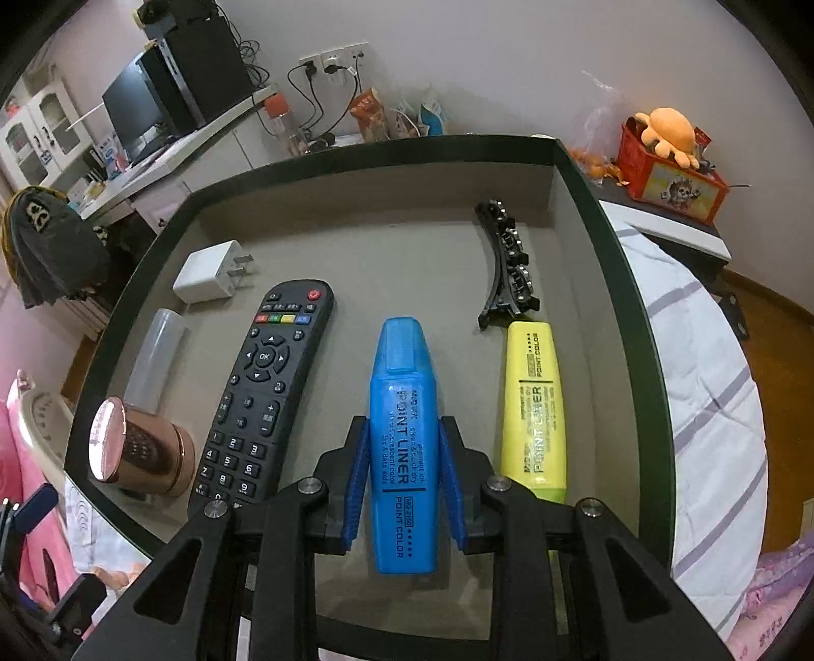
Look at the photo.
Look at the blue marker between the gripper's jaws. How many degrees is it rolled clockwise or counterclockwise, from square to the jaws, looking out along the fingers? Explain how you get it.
Ends: upper 403,317; lower 402,573
Axis, lower to upper (right, down, forward): x=0.00, y=-0.88, z=0.48
Fingers: x=-0.02, y=-0.20, z=0.98
Result: 0 degrees
